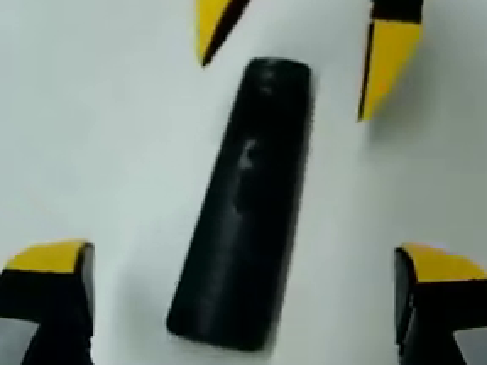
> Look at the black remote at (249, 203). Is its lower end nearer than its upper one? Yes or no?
Yes
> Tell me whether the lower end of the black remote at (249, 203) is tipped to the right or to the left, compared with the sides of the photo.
Left
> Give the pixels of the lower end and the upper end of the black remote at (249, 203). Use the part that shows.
(216, 345) and (279, 58)
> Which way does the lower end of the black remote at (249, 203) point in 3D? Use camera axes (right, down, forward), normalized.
x=-0.20, y=0.88, z=-0.44
